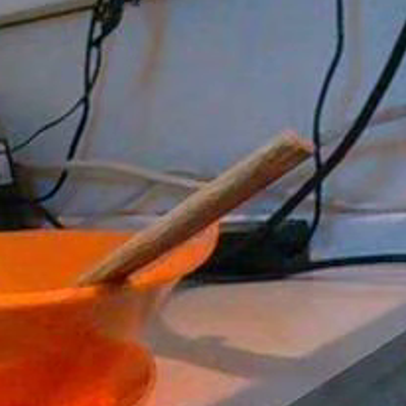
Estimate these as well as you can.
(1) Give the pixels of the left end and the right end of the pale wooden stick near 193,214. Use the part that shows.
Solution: 80,290 and 307,138
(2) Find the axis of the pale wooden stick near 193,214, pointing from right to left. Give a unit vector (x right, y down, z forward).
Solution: (-0.75, 0.50, 0.43)
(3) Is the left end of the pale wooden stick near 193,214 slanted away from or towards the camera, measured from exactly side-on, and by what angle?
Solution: away by 27°
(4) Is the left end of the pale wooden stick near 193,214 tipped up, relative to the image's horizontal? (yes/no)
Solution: no
